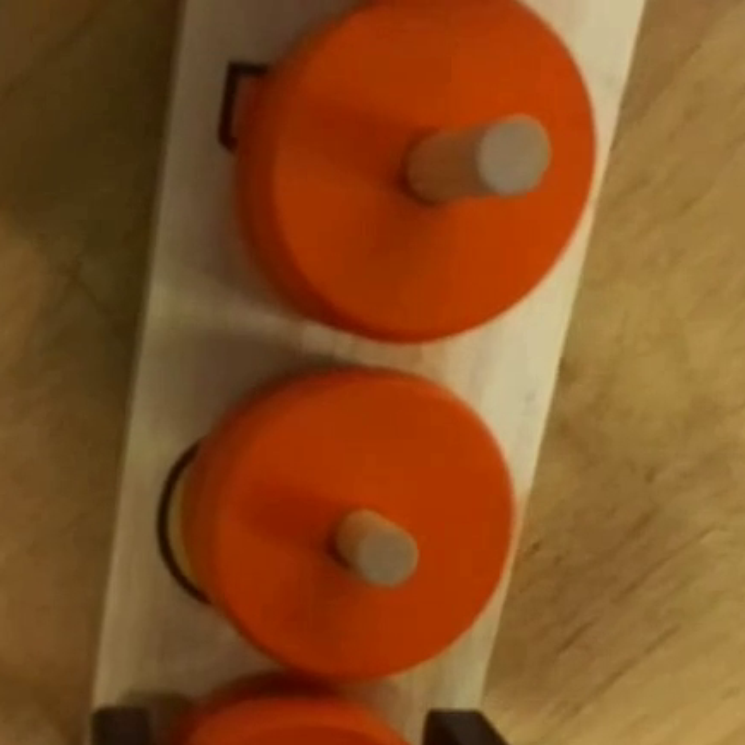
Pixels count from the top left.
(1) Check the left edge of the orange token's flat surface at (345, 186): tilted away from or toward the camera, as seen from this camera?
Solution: toward
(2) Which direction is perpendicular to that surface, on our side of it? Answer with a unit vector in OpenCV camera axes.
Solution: (0.21, 0.19, -0.96)
